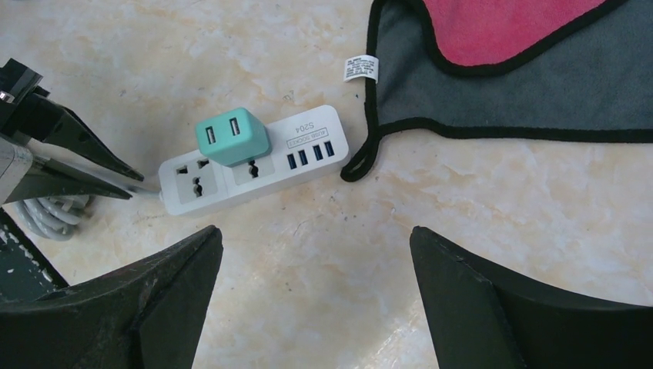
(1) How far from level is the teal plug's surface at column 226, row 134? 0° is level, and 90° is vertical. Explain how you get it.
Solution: Normal (right, down, forward): [-0.15, -0.13, -0.98]
Up: [-0.14, -0.15, -0.98]
Result: 1°
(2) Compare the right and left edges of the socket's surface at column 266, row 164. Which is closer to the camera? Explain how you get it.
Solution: Normal (right, down, forward): [-0.13, -0.14, -0.98]
Result: The right edge
